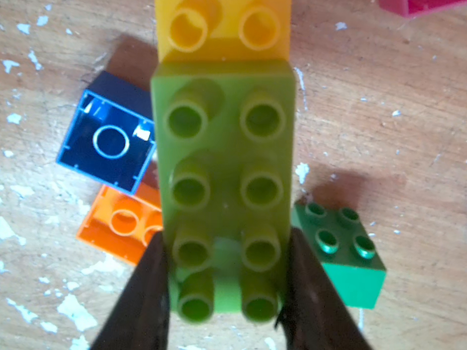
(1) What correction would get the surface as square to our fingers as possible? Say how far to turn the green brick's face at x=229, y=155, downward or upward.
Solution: turn it down by 11 degrees
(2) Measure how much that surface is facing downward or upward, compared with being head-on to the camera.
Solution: down by 31 degrees
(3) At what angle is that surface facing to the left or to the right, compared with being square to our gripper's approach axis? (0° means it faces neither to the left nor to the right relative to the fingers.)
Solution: 0 degrees
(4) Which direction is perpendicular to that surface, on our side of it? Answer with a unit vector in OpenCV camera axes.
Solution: [0.01, 0.56, -0.83]
